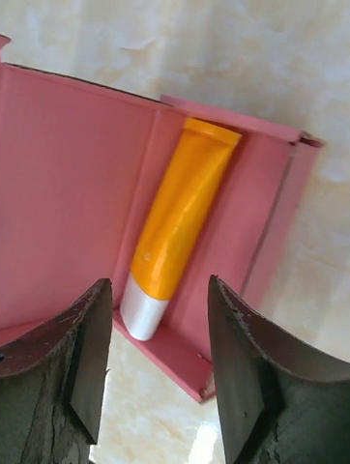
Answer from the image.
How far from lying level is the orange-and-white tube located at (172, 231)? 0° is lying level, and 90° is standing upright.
4°.
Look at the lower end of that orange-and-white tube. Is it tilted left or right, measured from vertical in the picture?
Left.
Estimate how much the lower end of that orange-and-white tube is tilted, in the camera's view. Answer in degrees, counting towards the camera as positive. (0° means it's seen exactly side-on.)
-12
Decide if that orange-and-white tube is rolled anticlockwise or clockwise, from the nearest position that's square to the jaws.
Clockwise.
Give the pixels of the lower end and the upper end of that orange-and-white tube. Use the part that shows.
(130, 337) and (214, 124)
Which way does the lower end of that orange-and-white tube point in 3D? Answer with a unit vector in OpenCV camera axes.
x=-0.36, y=0.91, z=0.19
